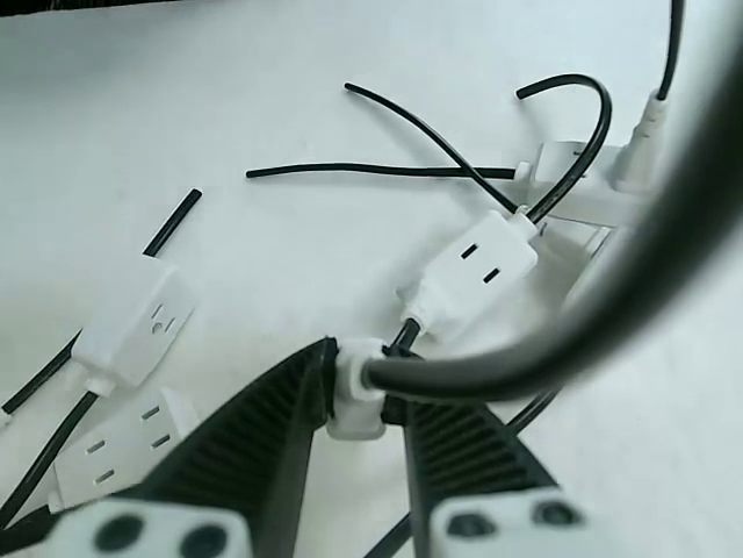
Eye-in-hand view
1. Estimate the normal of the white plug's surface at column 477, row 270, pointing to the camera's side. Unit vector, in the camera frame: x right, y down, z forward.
[-0.17, -0.45, -0.88]
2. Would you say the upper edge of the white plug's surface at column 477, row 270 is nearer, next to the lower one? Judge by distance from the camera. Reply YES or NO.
NO
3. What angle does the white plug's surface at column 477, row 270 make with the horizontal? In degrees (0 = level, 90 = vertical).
0 degrees
